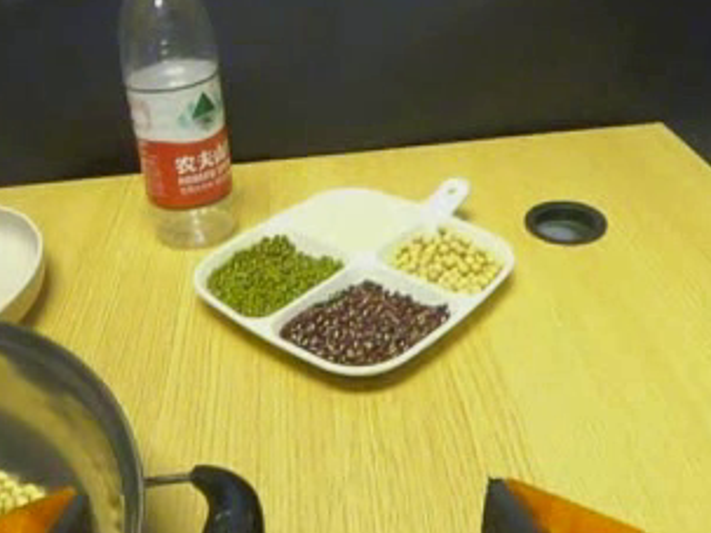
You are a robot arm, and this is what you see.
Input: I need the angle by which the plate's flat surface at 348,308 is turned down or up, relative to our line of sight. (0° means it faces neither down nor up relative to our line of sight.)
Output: 48 deg up
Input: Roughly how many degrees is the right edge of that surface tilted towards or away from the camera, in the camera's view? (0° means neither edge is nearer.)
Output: 7 deg towards
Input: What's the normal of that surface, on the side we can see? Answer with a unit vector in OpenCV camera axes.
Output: (-0.08, -0.79, -0.61)
